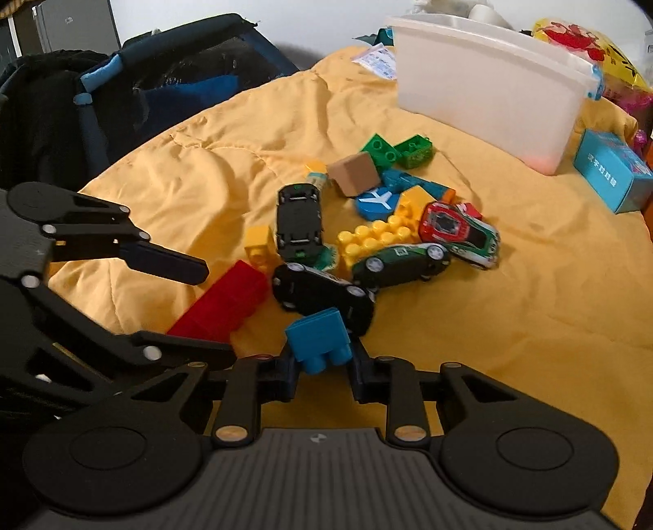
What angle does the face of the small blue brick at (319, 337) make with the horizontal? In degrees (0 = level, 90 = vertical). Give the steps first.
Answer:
Normal (right, down, forward): (0.08, 0.01, -1.00)
Up: (-0.05, -0.63, -0.77)
Result: 40 degrees
